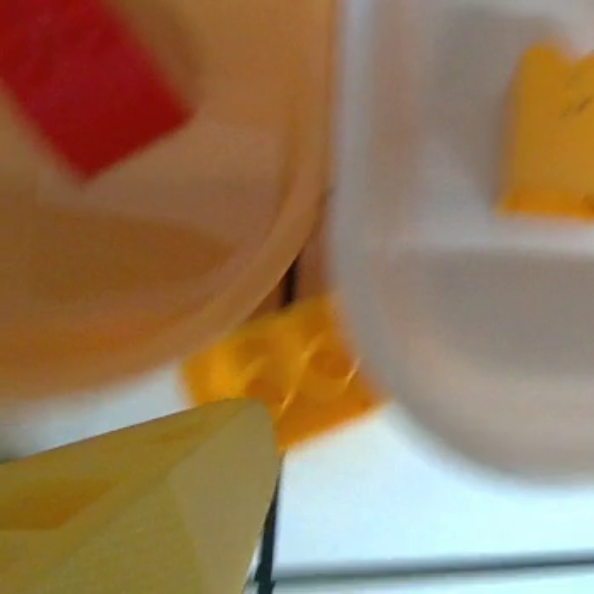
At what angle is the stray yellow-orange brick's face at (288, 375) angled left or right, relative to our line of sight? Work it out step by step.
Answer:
Normal (right, down, forward): (-0.11, -0.07, -0.99)
Result: Left by 7°.
